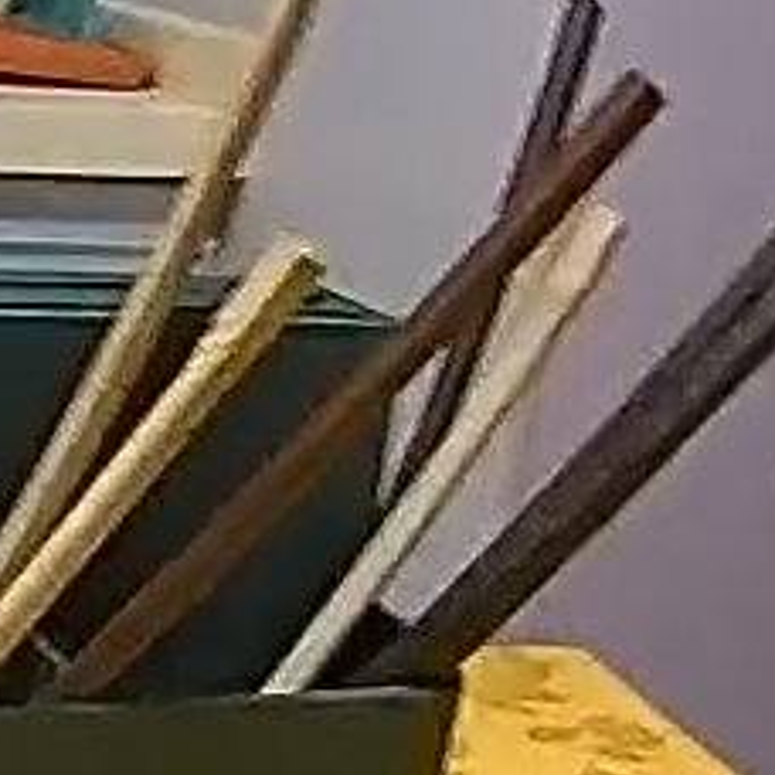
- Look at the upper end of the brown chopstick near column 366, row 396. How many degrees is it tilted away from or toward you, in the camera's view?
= Toward by 4°.
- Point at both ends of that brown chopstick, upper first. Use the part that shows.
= column 651, row 80 and column 61, row 701
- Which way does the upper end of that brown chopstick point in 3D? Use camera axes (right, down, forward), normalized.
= [0.72, -0.70, -0.05]
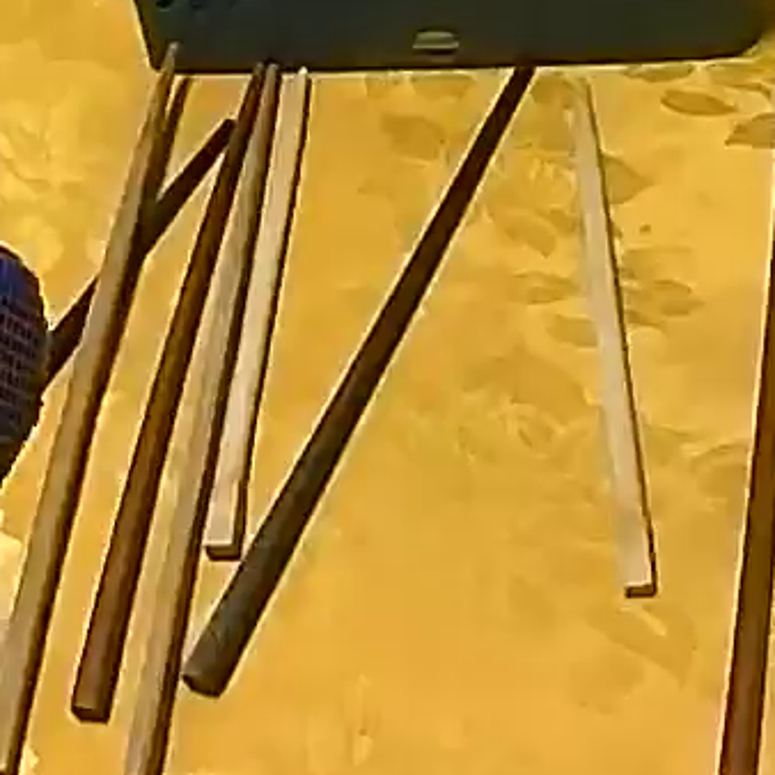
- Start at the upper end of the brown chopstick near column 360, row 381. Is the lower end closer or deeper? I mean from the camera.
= Closer.
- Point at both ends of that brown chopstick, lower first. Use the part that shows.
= column 197, row 690 and column 524, row 67
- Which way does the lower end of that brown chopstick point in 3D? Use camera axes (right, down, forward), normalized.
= [-0.35, 0.70, -0.62]
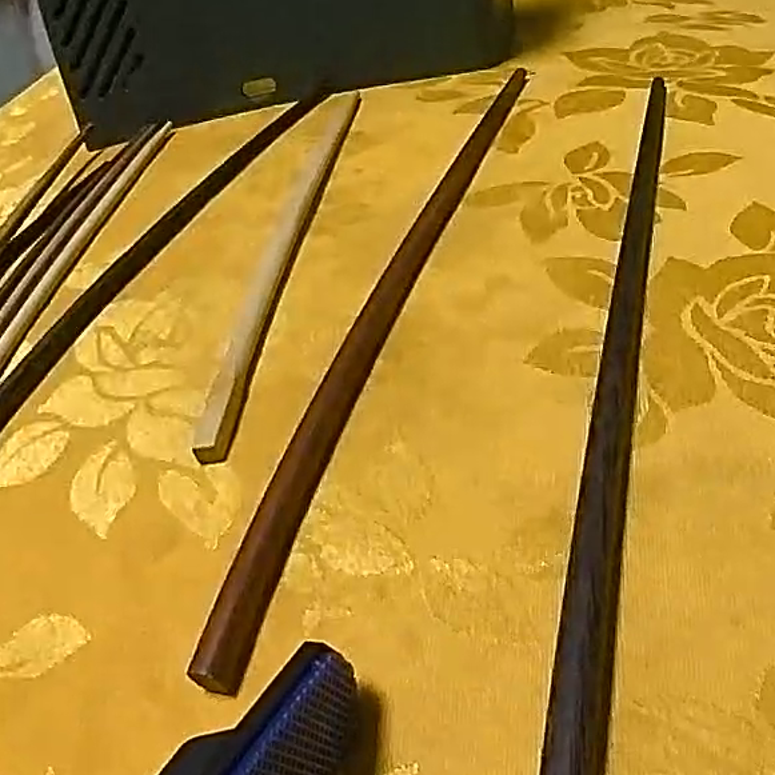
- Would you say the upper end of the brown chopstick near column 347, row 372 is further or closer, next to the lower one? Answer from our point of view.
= Further.
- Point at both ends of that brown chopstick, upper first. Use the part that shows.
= column 524, row 70 and column 207, row 690
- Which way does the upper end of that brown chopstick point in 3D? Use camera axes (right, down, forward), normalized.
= [0.31, -0.67, 0.68]
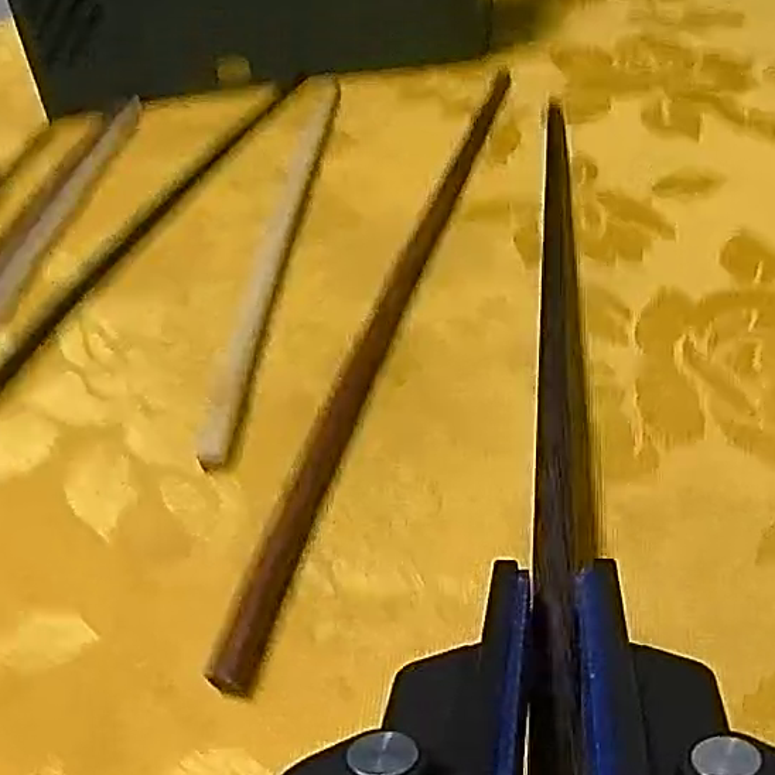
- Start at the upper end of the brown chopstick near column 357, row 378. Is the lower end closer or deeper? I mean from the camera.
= Closer.
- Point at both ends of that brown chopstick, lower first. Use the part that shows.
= column 222, row 692 and column 509, row 72
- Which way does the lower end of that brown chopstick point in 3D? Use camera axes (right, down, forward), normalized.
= [-0.29, 0.68, -0.67]
